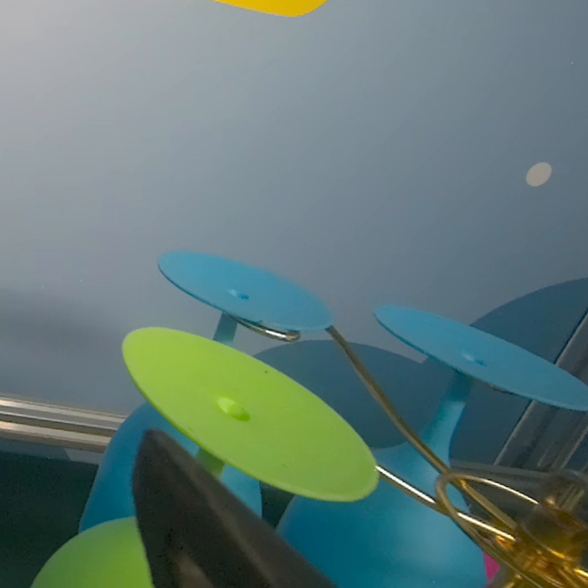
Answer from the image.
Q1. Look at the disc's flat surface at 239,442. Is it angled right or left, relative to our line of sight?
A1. right

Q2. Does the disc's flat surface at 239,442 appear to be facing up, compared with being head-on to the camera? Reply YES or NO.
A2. YES

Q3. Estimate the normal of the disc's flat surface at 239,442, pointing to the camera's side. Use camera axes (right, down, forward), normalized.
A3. (0.38, -0.89, -0.26)

